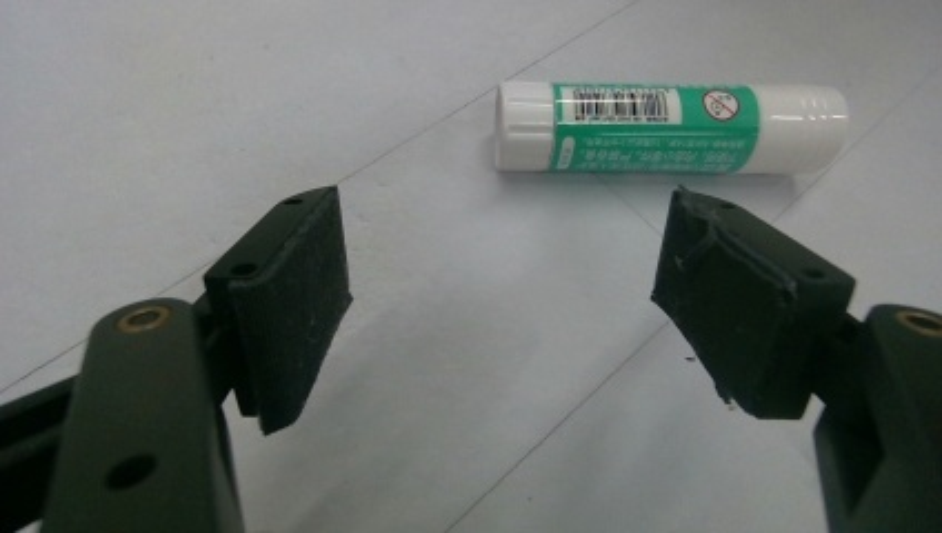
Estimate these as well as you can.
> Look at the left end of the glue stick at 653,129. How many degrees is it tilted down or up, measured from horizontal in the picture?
up by 1 deg
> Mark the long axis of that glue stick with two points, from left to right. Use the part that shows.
497,127 and 845,131
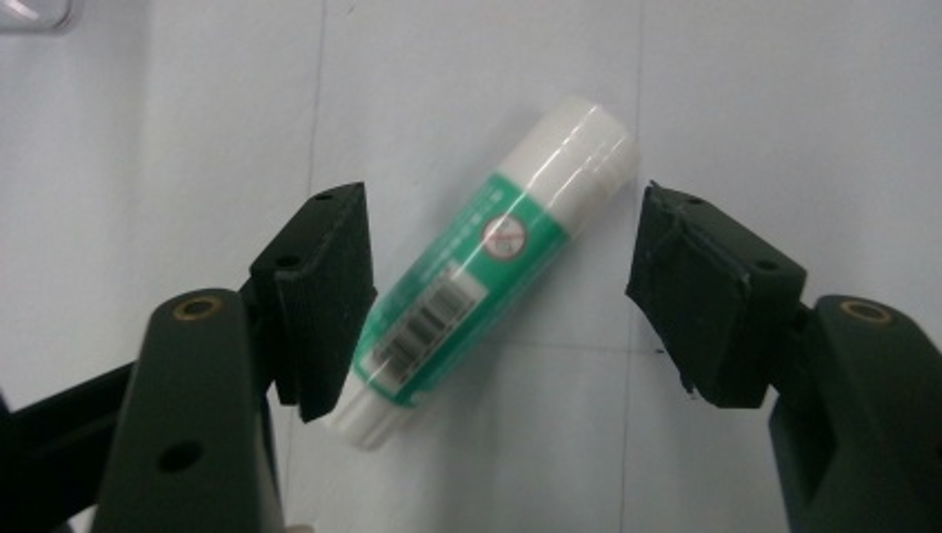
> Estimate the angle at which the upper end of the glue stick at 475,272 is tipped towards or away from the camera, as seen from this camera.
towards the camera by 4 deg
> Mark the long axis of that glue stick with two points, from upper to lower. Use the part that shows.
611,112 and 338,431
